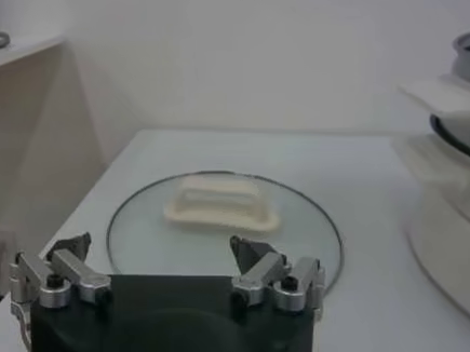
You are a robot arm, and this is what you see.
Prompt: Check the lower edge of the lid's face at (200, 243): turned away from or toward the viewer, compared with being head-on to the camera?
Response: Toward

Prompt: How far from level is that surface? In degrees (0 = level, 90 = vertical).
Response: 1°

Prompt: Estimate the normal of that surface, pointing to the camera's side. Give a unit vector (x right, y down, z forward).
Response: (0.02, -0.86, -0.51)

